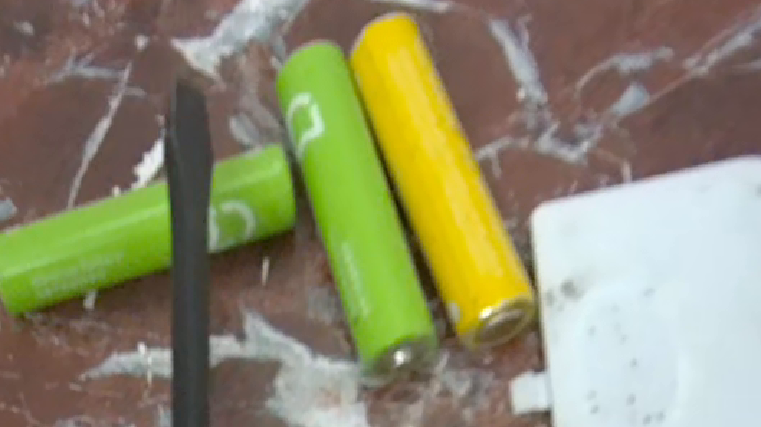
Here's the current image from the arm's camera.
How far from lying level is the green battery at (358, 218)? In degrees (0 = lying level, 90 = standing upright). 1°.
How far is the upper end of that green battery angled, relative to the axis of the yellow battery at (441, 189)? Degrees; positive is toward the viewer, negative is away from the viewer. -2
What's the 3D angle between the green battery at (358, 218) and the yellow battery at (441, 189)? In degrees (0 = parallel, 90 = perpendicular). 5°.
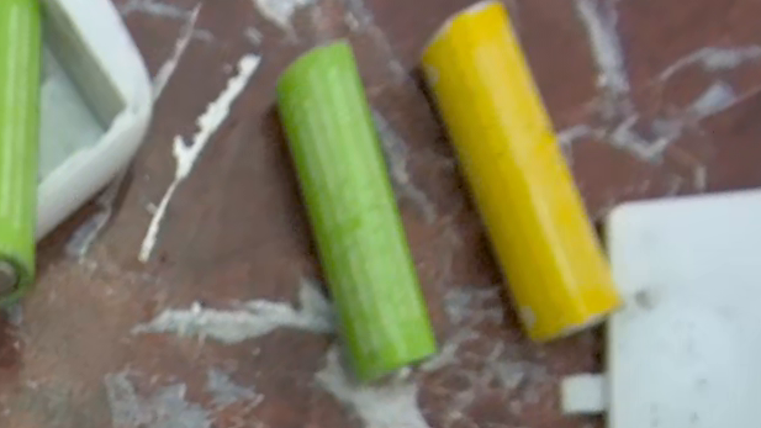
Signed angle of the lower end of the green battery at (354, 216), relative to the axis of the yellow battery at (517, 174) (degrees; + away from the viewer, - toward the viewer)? -3
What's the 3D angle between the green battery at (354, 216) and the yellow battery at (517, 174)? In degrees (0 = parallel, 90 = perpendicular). 4°.
